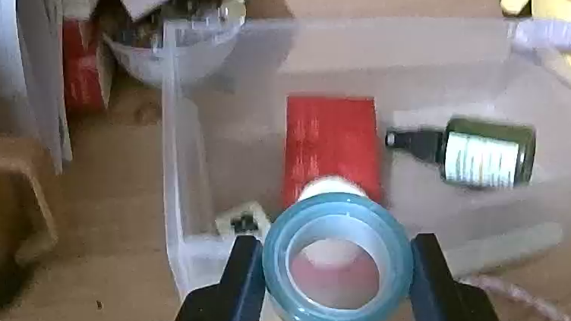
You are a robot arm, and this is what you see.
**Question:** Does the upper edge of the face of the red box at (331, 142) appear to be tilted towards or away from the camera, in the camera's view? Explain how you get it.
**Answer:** Normal (right, down, forward): (0.04, -0.54, -0.84)
Result: away

